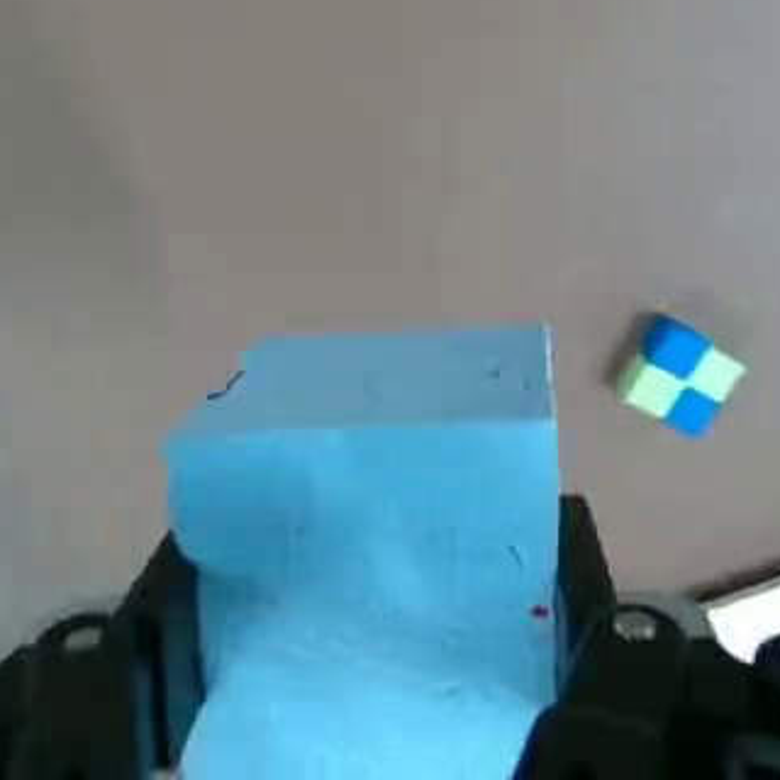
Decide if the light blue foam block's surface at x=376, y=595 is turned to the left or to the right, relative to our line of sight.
Left
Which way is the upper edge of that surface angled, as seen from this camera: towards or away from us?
Towards
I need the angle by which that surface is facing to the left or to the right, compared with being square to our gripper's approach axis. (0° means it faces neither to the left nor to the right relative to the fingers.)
6° left
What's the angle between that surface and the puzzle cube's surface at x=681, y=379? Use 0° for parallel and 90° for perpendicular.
15°
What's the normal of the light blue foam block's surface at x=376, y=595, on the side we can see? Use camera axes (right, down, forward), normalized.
[-0.16, 0.24, -0.96]
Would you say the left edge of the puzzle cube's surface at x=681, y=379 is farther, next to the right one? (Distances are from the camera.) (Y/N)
N
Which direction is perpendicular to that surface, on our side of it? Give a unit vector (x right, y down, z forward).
[0.09, 0.30, -0.95]
